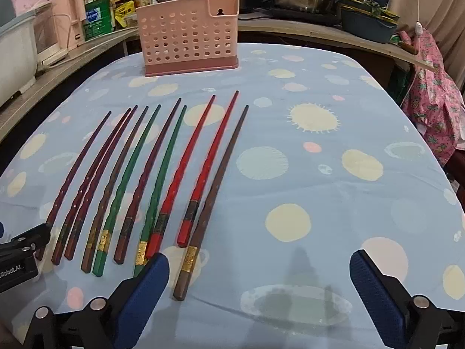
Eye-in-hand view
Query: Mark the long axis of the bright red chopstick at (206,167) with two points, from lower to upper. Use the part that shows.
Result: (180,246) and (237,90)
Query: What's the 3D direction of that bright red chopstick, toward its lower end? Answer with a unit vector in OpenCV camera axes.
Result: (-0.18, 0.71, -0.68)
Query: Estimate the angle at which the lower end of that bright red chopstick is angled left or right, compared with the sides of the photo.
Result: Left by 20 degrees.
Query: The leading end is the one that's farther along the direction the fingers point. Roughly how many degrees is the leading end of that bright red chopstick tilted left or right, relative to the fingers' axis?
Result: Right by 7 degrees.
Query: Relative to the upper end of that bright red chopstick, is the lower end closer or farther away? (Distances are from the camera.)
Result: Closer.
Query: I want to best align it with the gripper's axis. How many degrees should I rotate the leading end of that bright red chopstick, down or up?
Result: Turn it down by 35 degrees.
